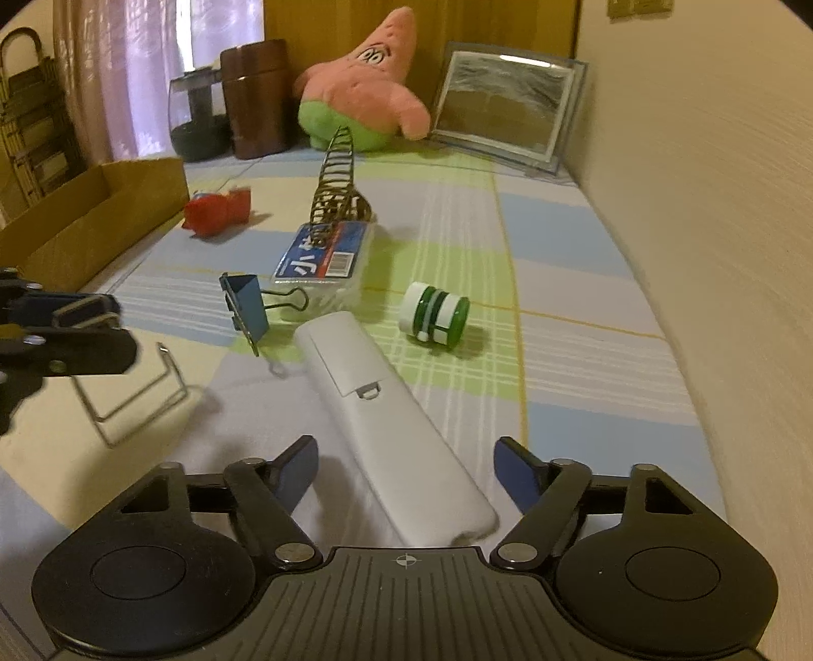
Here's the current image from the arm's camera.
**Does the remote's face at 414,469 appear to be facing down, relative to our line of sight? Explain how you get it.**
Normal (right, down, forward): x=0.11, y=-0.65, z=-0.75
Result: No.

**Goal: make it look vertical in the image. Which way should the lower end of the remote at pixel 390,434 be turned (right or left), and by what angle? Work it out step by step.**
Ends: lower 463,552; upper 321,312
Result: Turn it left by 31 degrees.

